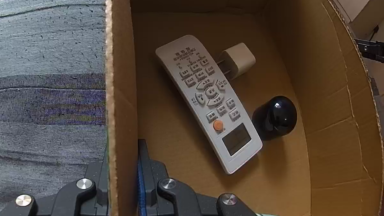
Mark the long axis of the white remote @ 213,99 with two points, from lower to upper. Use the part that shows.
247,165 and 173,37
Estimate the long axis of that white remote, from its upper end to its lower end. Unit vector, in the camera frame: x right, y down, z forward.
x=0.51, y=0.86, z=-0.02
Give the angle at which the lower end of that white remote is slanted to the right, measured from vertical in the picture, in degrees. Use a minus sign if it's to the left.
30
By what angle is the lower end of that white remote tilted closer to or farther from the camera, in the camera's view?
0°
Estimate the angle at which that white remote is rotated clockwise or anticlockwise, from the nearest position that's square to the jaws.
anticlockwise by 32°
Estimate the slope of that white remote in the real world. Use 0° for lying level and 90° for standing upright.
7°
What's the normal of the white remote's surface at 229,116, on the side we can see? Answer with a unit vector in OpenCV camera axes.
x=0.32, y=-0.21, z=-0.92
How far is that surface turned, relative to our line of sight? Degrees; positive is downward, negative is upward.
-11
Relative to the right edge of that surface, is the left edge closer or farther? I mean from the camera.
closer
